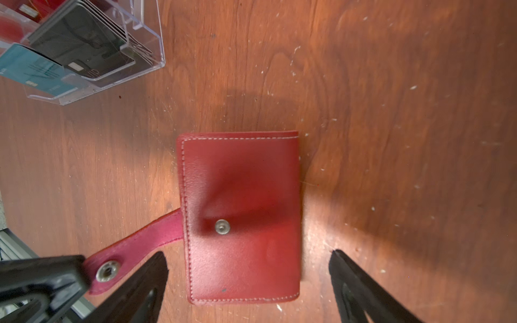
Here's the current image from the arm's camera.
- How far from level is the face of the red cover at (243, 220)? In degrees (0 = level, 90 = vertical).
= 27°.
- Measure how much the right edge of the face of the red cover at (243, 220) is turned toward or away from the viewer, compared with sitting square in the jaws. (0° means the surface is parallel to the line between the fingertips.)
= 1° away.
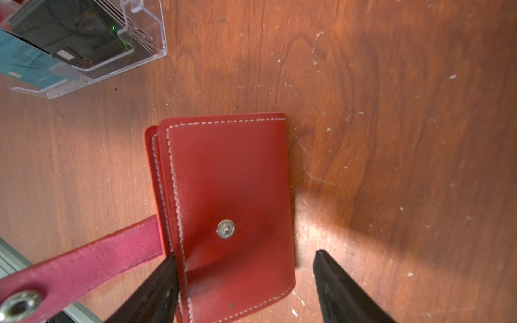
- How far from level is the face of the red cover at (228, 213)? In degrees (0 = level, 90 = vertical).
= 46°.
